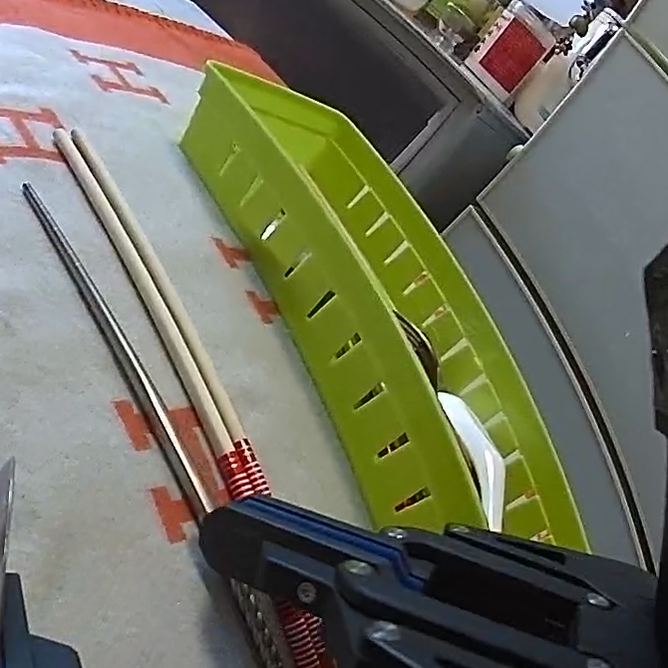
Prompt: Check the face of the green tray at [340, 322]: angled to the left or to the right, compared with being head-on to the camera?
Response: left

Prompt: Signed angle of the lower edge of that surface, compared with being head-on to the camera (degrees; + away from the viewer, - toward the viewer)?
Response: 3

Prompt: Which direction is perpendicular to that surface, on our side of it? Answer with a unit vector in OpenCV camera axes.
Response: (-0.66, 0.06, -0.75)

